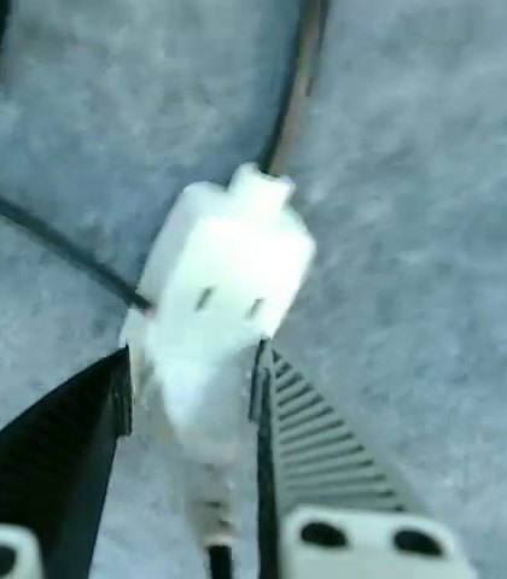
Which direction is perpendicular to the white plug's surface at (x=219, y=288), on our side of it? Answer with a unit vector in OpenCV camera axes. [0.20, 0.40, -0.90]
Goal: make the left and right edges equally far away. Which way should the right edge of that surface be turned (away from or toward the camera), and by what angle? turn it 9 degrees toward the camera
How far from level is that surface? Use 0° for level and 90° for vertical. 12 degrees
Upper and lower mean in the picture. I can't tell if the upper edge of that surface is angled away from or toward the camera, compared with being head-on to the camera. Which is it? toward the camera
